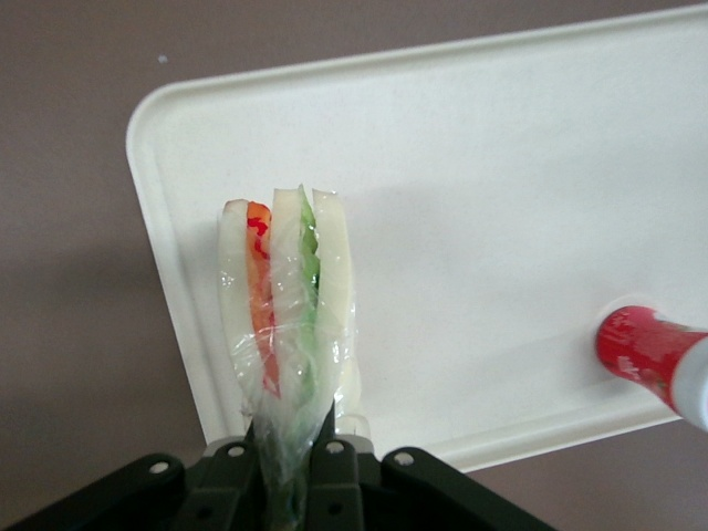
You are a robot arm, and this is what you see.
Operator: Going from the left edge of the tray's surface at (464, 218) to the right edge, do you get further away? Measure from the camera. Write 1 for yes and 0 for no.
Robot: 1
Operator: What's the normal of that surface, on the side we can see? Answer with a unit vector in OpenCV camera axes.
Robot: [0.13, 0.16, -0.98]
